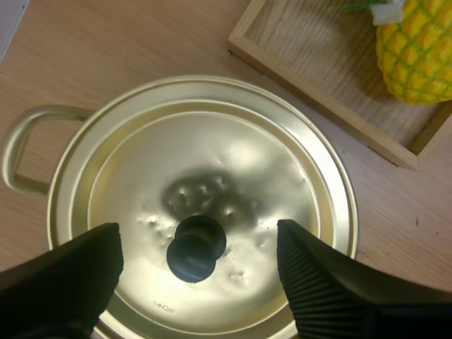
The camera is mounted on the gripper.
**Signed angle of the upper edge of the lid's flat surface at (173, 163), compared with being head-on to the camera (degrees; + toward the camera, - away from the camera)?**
6

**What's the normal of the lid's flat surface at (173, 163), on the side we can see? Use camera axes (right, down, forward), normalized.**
(-0.06, 0.12, -0.99)

